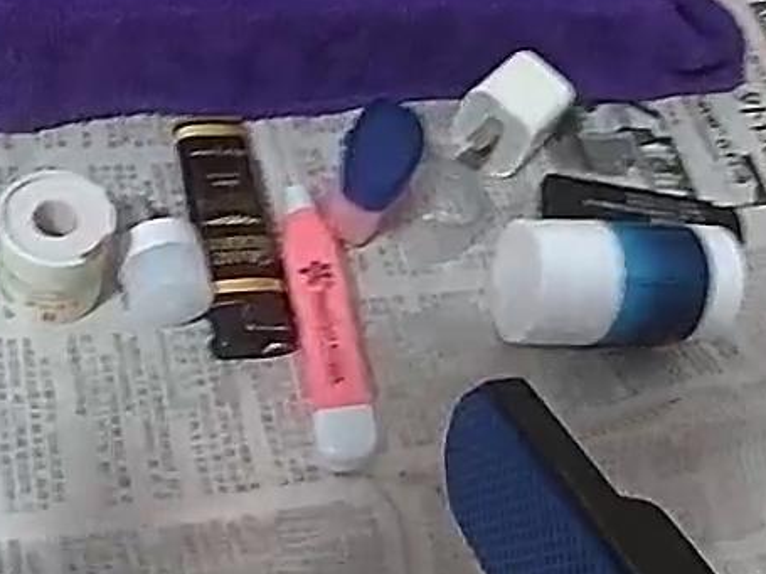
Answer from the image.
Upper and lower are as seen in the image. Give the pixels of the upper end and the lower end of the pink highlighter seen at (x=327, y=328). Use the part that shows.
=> (x=298, y=186) and (x=352, y=470)
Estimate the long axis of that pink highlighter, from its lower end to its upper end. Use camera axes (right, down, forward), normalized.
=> x=-0.21, y=-0.83, z=0.52
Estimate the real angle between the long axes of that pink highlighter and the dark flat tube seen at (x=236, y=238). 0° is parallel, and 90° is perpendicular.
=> 5 degrees
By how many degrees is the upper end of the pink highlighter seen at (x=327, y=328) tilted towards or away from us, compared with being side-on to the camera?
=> 31 degrees away
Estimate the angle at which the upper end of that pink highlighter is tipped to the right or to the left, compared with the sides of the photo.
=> 11 degrees left
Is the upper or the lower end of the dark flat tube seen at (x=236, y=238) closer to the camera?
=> lower
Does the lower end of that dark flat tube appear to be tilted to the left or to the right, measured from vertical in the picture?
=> right
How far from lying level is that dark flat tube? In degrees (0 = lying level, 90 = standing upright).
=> 1 degree
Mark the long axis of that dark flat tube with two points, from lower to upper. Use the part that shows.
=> (x=265, y=360) and (x=205, y=116)
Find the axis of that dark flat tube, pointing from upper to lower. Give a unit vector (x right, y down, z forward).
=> x=0.28, y=0.84, z=-0.47
